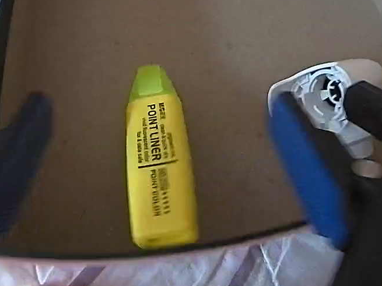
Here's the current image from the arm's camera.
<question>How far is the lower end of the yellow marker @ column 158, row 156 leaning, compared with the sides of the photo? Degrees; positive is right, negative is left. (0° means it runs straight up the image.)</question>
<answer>5</answer>
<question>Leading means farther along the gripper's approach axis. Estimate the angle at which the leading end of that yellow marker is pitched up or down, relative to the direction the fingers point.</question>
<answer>Up by 25°</answer>
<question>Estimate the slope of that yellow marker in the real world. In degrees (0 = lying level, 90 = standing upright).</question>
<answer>10°</answer>
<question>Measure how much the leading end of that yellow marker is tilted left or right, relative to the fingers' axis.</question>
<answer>Left by 4°</answer>
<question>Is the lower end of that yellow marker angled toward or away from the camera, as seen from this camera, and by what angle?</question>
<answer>Toward the camera by 27°</answer>
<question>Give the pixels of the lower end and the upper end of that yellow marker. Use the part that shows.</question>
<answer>column 166, row 247 and column 150, row 64</answer>
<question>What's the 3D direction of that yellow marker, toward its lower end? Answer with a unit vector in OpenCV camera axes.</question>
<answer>x=0.13, y=0.88, z=-0.45</answer>
